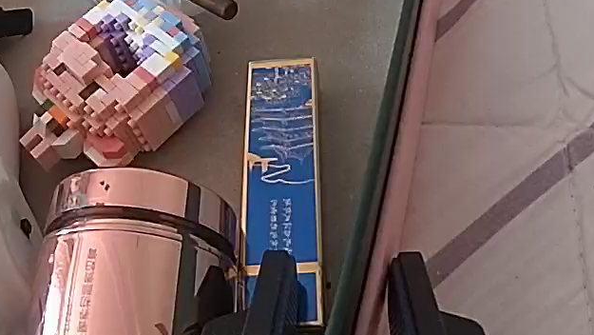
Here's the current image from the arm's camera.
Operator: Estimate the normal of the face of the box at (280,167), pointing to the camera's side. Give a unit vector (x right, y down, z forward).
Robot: x=-0.08, y=-0.52, z=-0.85
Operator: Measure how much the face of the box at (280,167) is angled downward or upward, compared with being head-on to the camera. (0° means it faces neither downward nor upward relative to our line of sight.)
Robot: Up by 31°.
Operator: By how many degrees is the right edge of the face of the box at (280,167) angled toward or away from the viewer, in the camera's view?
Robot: Toward by 7°.
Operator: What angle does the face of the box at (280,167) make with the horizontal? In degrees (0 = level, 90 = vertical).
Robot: 2°.
